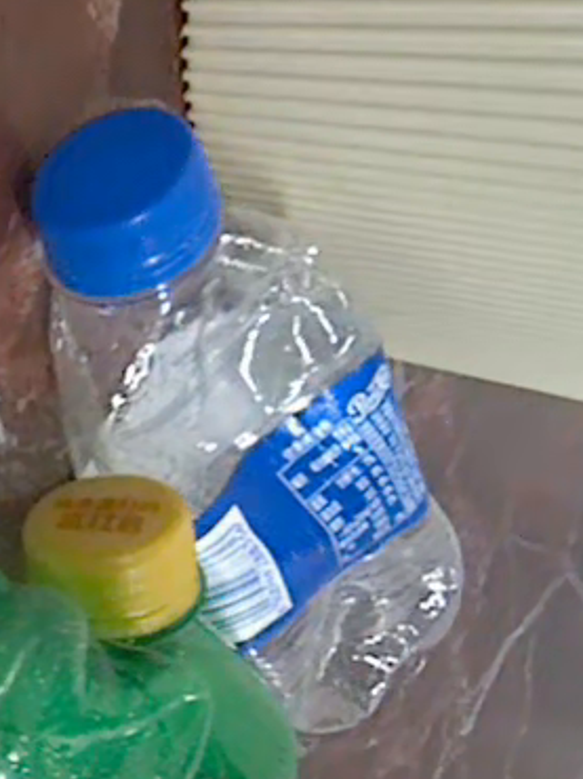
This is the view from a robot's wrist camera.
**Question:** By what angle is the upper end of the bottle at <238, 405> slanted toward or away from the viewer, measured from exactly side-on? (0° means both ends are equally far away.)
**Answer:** 44° toward

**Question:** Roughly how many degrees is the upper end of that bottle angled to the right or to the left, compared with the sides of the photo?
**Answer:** 32° left

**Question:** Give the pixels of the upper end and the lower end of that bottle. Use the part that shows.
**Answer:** <69, 137> and <421, 693>

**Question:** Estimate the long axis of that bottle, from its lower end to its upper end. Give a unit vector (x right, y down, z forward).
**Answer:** x=-0.37, y=-0.64, z=-0.67

